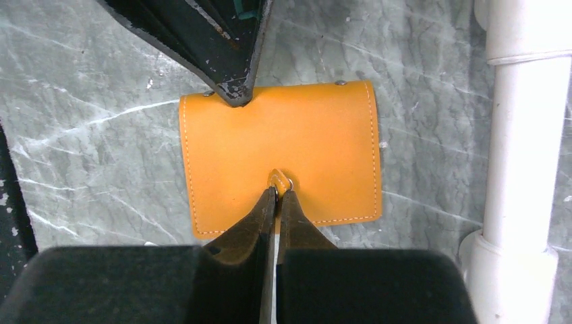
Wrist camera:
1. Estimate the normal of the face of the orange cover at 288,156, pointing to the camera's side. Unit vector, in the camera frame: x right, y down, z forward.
(0.04, 0.09, -0.99)
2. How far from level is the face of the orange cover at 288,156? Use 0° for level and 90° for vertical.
8 degrees
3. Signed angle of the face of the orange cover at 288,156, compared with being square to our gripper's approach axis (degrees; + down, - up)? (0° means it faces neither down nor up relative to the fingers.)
-45
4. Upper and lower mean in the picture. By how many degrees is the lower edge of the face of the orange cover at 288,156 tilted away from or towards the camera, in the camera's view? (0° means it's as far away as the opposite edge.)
4 degrees away from the camera
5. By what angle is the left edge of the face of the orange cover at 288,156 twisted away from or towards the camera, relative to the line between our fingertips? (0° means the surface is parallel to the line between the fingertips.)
4 degrees towards the camera
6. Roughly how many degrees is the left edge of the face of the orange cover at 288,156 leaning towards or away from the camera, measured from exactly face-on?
3 degrees towards the camera
